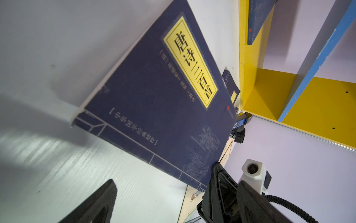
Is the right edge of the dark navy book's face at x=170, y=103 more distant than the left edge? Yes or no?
Yes
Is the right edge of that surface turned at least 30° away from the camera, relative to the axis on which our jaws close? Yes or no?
Yes
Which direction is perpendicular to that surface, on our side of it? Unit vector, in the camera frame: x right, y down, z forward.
(0.71, 0.15, -0.69)
